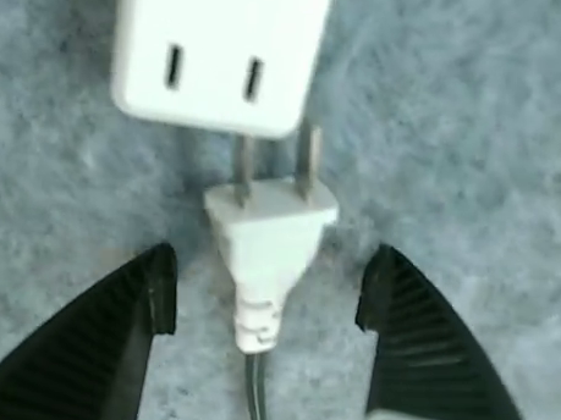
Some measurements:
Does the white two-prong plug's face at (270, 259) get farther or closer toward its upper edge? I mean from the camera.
Closer
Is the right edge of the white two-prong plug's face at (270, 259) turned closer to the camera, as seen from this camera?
No
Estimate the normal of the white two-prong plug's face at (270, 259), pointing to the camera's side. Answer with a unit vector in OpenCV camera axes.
(0.32, 0.51, -0.80)
